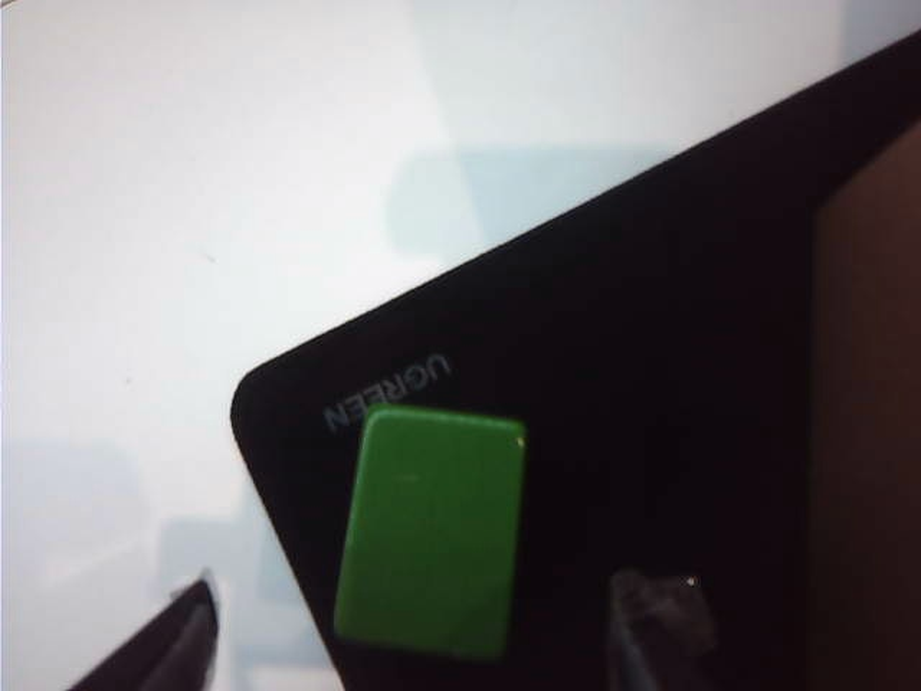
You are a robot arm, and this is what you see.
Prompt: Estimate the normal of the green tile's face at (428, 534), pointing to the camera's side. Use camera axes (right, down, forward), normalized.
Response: [-0.08, -0.16, -0.98]

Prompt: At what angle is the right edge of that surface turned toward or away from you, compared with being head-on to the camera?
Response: 8° toward

